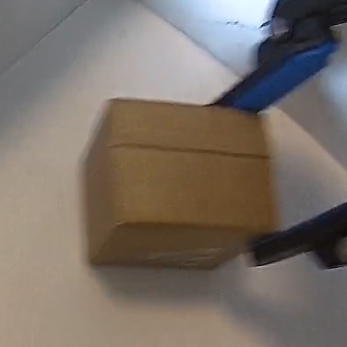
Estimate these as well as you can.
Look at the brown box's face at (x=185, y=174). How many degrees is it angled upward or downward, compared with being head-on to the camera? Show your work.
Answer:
Normal (right, down, forward): x=0.28, y=-0.40, z=-0.87
Result: 25° up.
